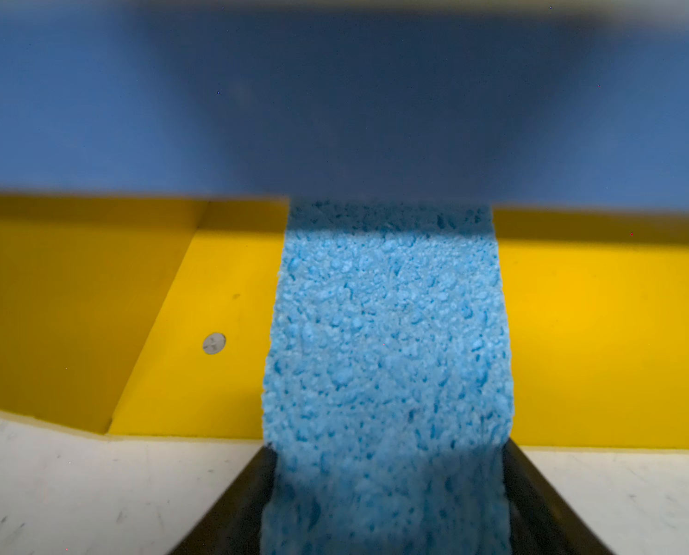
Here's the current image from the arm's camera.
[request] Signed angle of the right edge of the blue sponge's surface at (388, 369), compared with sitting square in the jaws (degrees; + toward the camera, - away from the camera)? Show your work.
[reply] Normal (right, down, forward): [-0.06, -0.39, -0.92]
Line between the fingertips: [0.99, 0.00, -0.12]
Result: -3
